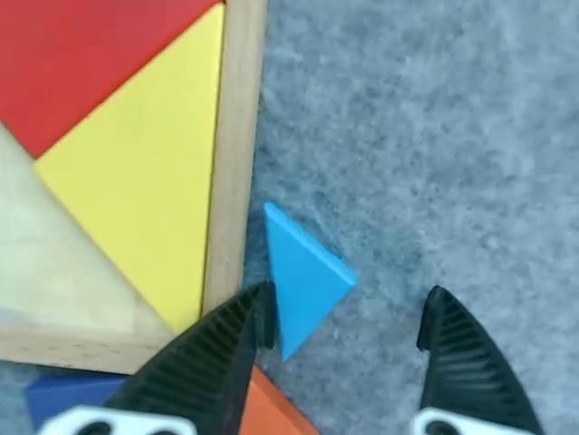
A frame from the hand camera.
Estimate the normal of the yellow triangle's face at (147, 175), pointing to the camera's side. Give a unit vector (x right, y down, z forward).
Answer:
[-0.04, 0.14, -0.99]
